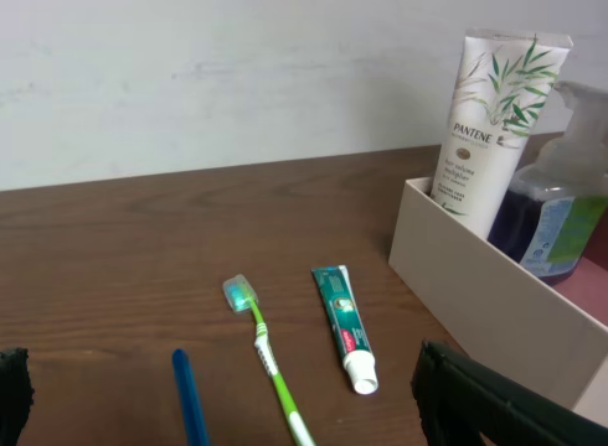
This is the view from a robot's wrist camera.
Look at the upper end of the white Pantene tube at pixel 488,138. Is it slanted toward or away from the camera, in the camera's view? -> Toward the camera.
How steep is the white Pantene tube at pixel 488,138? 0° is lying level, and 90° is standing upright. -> 86 degrees.
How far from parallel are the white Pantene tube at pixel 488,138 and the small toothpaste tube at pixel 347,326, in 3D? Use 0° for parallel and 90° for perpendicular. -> 86 degrees.
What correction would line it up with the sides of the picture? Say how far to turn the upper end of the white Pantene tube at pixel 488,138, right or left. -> Turn it left by 16 degrees.
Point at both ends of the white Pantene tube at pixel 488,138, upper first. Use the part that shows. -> 520,28 and 460,233
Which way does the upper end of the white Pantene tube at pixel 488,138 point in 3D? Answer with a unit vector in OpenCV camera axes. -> (0.08, -0.89, -0.46)
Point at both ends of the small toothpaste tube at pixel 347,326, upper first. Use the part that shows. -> 328,265 and 368,393
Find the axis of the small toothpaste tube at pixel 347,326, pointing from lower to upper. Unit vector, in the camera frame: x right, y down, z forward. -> (-0.14, -0.52, 0.84)
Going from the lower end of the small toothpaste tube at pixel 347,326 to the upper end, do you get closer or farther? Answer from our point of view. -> Farther.
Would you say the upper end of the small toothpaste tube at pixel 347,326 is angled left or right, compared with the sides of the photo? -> Left.
